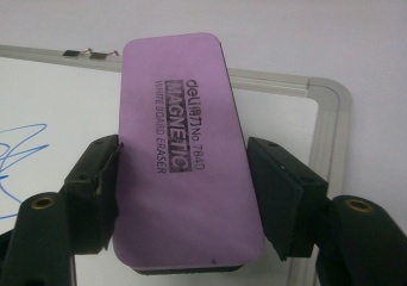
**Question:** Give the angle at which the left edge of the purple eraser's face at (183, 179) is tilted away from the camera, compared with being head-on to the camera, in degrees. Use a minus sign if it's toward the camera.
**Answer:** -1

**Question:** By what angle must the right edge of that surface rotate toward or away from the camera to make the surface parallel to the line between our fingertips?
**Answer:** turn it 6 degrees away from the camera

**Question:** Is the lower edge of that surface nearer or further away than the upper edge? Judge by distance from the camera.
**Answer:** nearer

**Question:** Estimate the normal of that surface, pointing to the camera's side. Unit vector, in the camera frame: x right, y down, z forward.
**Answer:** [0.08, -0.38, -0.92]

